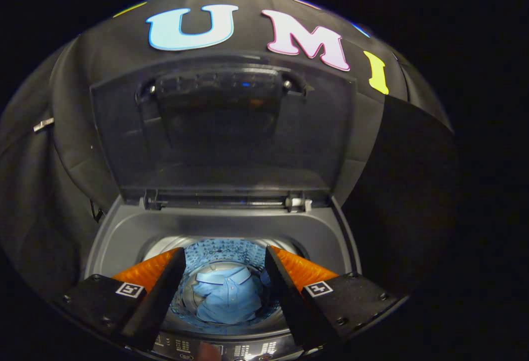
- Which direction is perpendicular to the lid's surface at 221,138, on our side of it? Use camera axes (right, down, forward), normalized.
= (0.18, 0.55, -0.82)
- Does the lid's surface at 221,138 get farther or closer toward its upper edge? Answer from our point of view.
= closer
